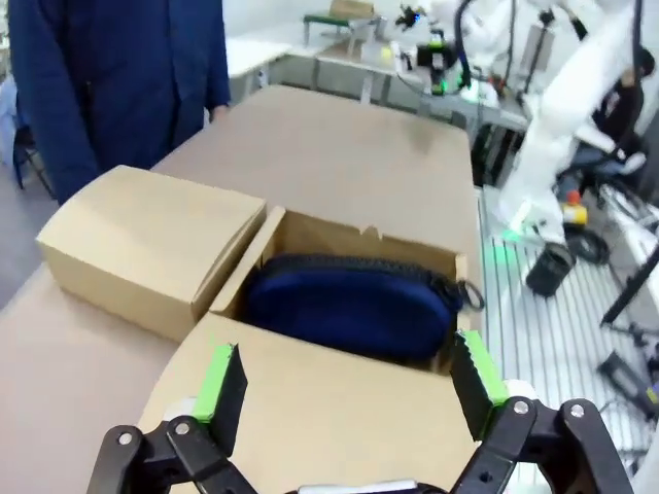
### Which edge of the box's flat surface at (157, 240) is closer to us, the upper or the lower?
the lower edge

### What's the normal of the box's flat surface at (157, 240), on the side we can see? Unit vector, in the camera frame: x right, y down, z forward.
[0.12, -0.72, -0.68]

